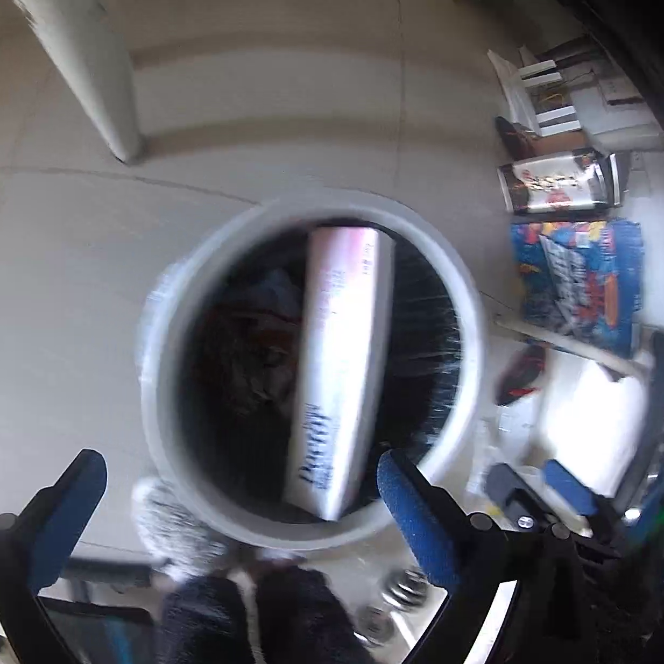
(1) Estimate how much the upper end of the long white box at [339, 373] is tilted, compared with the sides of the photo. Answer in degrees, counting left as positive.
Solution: -7
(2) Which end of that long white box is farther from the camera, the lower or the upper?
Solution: The lower end.
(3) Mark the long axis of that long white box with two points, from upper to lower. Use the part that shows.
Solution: [351, 226] and [313, 519]
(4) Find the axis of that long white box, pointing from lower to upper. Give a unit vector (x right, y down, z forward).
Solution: x=0.10, y=-0.99, z=-0.12
